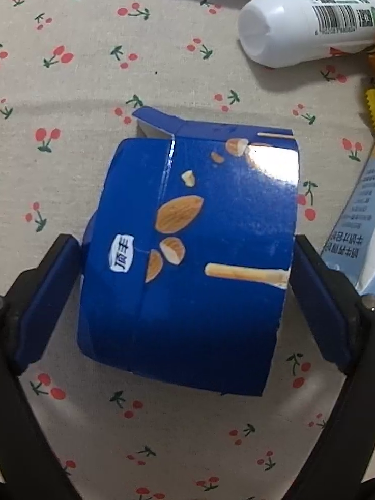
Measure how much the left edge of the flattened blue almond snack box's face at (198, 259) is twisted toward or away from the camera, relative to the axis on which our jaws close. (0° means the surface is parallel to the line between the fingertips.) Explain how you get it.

Normal (right, down, forward): x=-0.09, y=-0.05, z=-0.99
Line between the fingertips: x=1.00, y=0.00, z=0.03
Result: 7 degrees away

